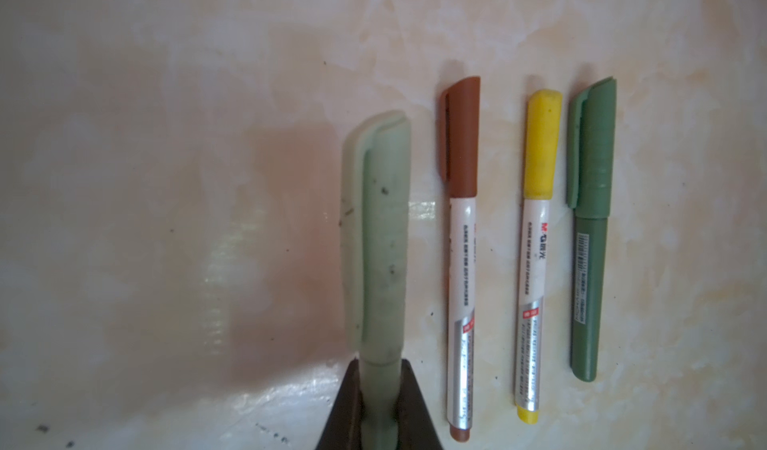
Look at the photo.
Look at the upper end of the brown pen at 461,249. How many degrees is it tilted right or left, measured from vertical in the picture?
0°
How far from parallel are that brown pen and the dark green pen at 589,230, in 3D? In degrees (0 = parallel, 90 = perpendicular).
4°
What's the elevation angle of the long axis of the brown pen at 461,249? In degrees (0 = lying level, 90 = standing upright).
0°
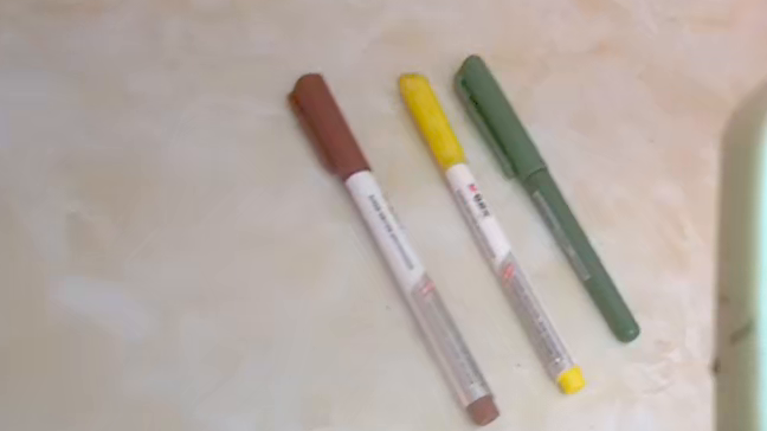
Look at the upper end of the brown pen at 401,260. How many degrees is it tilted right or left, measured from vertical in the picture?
left by 29°
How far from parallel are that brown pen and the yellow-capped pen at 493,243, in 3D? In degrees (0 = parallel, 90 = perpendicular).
2°
